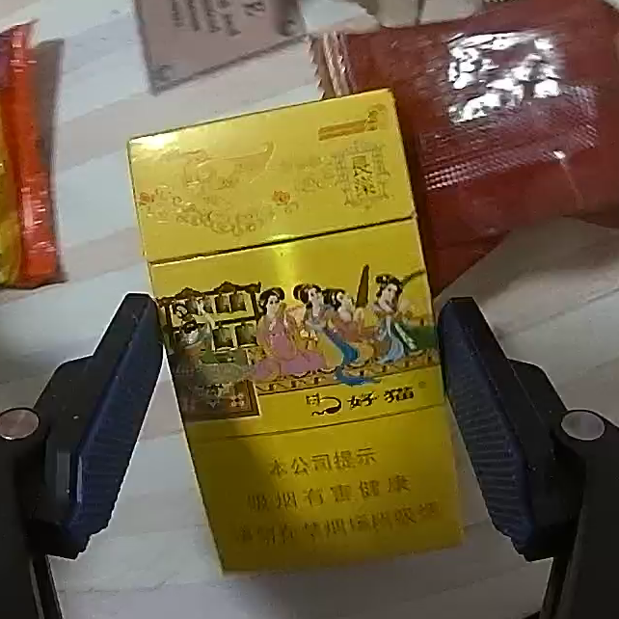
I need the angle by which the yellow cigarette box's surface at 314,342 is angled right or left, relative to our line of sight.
left by 2 degrees
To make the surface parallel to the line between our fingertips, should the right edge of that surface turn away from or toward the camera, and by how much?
turn it away from the camera by 4 degrees
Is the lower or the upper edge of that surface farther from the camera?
lower
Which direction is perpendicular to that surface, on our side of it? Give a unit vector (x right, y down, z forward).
x=-0.04, y=0.10, z=-0.99
